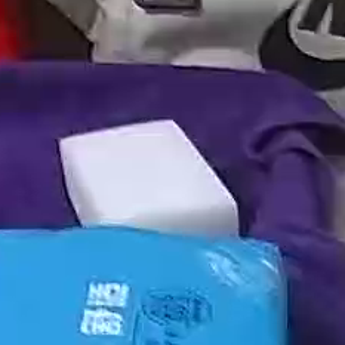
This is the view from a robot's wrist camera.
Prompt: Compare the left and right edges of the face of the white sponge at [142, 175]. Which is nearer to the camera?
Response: Right

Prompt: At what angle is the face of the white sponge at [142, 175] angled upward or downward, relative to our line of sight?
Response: 61° up

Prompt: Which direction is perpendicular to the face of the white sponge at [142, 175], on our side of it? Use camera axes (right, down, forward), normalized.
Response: x=-0.11, y=-0.87, z=-0.49

